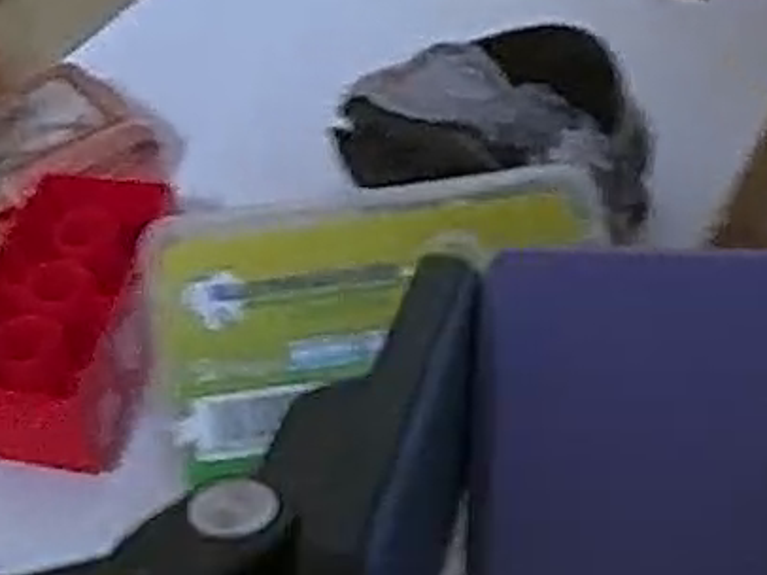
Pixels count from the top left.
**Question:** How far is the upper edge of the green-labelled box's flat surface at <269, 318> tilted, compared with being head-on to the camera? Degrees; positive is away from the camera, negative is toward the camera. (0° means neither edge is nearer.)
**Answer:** 20

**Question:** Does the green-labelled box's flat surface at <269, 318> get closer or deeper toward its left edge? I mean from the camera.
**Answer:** deeper

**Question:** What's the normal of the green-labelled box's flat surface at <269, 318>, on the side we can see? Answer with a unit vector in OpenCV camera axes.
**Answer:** [-0.07, -0.37, -0.93]

